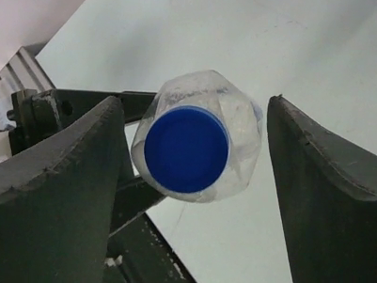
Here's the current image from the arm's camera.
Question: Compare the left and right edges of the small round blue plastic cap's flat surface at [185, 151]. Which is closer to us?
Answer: the right edge

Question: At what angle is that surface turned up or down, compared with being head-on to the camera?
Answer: down by 6°

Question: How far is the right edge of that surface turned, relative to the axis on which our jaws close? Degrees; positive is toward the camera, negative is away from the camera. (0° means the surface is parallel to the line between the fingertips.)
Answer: 9

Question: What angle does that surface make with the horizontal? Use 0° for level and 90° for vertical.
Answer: 27°

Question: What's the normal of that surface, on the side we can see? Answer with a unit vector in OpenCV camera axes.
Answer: x=-0.18, y=0.08, z=-0.98

